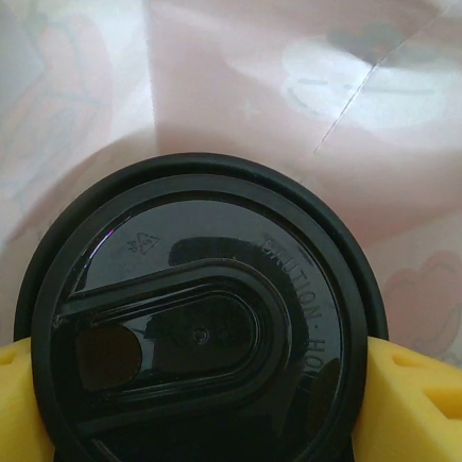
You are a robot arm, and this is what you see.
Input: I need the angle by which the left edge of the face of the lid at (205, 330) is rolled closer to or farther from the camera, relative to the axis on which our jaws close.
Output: 3 degrees closer to the camera
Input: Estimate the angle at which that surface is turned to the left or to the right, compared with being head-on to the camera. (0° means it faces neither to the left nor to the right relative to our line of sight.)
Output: 2 degrees to the right
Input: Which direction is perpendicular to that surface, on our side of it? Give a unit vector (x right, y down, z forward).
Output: [0.10, -0.16, -0.98]
